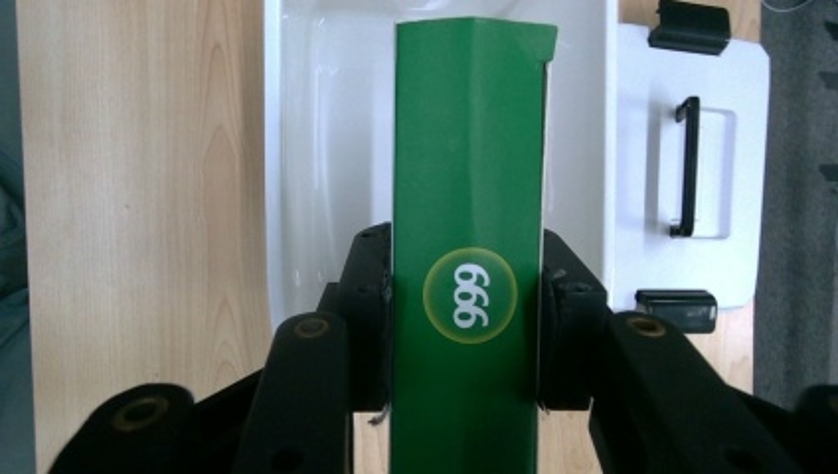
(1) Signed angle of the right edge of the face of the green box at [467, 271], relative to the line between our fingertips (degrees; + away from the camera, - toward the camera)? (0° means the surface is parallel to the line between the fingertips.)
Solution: -2
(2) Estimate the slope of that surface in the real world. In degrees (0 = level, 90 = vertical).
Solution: 11 degrees
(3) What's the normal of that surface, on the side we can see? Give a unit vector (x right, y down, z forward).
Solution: (-0.03, 0.04, -1.00)
